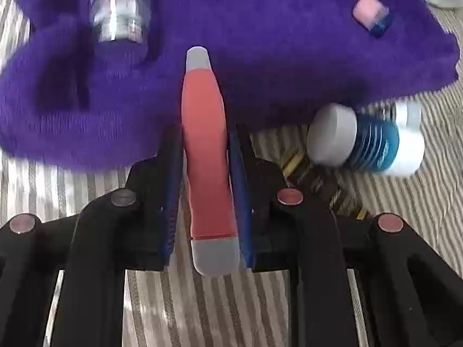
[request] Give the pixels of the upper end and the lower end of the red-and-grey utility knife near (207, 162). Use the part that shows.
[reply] (196, 47) and (220, 276)
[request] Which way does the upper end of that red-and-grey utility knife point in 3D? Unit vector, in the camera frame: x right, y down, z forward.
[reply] (-0.12, -0.99, 0.09)
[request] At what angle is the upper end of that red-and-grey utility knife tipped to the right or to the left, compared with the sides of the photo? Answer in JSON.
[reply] {"direction": "left", "degrees": 6}
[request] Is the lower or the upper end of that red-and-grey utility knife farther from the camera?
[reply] Upper.
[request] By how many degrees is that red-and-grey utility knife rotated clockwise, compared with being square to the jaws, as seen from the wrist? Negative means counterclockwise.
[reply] -8
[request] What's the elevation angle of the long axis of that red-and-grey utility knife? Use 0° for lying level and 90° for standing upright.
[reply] 8 degrees.
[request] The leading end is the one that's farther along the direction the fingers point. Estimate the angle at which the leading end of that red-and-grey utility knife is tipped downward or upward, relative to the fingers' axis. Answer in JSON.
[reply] {"direction": "up", "degrees": 48}
